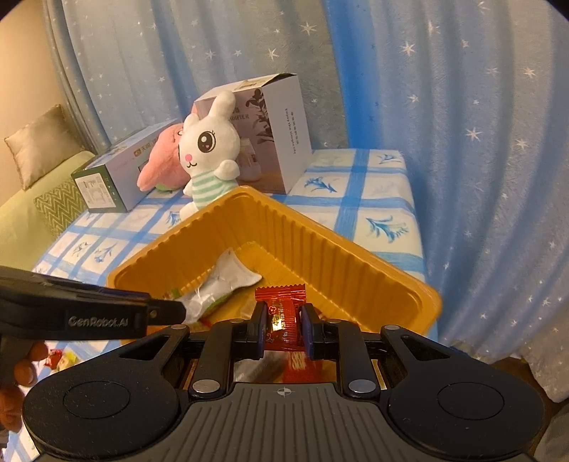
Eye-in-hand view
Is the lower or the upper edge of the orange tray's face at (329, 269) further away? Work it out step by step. Normal (right, down, forward): x=-0.78, y=0.34, z=-0.53
Result: lower
